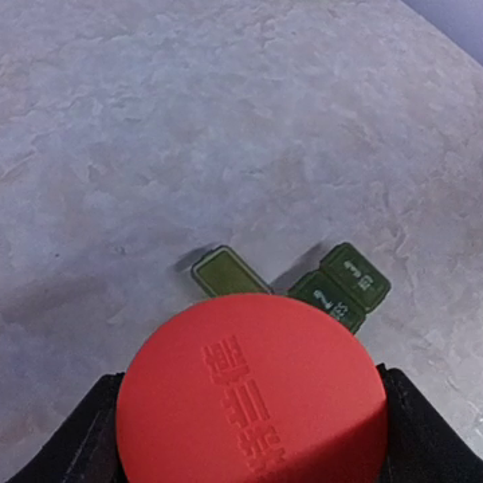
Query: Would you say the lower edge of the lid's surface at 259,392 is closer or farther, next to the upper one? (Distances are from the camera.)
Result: closer
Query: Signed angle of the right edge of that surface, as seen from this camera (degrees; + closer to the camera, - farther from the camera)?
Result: -2
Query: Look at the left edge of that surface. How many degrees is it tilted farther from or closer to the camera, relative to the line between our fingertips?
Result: 1 deg closer
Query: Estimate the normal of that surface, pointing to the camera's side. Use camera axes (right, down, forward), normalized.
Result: [0.00, -0.49, -0.87]
